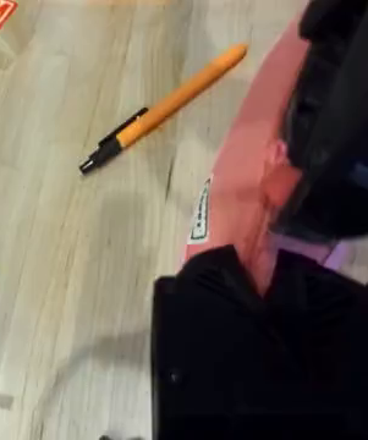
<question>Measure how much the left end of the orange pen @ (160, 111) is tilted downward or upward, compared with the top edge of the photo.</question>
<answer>36 degrees downward</answer>
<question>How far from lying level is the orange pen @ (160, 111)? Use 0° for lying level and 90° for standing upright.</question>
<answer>1 degree</answer>
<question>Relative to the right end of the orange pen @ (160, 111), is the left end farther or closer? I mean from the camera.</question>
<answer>closer</answer>
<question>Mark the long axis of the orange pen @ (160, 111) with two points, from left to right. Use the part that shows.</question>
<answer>(79, 169) and (248, 48)</answer>
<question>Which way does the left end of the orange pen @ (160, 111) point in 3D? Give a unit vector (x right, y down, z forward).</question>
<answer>x=-0.80, y=0.59, z=-0.12</answer>
